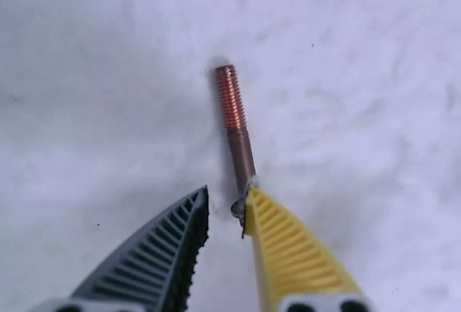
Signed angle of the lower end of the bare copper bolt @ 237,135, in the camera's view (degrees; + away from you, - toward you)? 17
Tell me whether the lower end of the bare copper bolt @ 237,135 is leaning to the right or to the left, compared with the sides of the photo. right
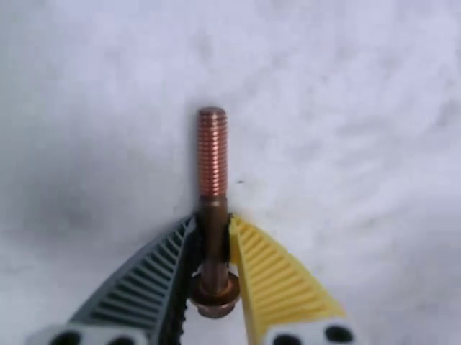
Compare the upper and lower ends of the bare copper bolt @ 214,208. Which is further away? lower
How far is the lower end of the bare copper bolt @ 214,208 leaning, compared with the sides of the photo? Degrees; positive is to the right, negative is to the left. 2
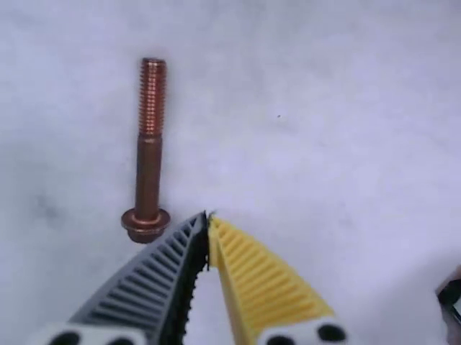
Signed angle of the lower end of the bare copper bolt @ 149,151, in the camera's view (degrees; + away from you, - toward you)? 24
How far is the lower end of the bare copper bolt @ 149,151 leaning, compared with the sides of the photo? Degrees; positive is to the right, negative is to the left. -3
